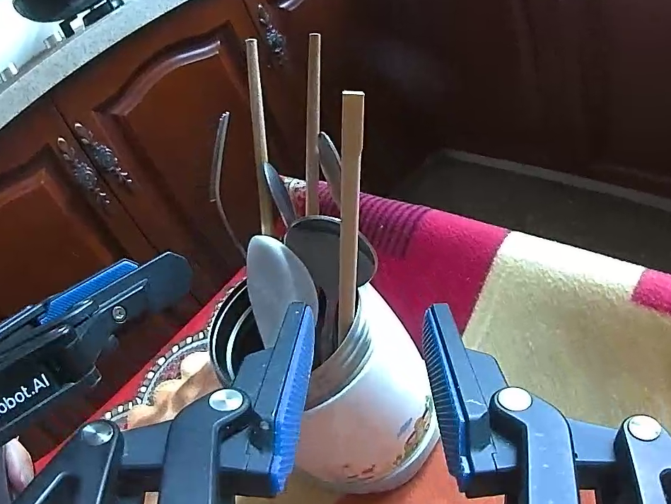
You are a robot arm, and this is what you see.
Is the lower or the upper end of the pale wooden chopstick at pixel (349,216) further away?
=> lower
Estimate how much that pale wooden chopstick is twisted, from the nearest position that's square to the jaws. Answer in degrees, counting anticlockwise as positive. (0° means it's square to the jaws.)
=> -2
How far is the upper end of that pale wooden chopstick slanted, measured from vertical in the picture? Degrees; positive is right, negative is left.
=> 2
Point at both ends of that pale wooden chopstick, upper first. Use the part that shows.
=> (353,91) and (346,341)
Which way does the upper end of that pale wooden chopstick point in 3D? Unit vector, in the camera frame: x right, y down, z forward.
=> x=0.01, y=-0.89, z=-0.46
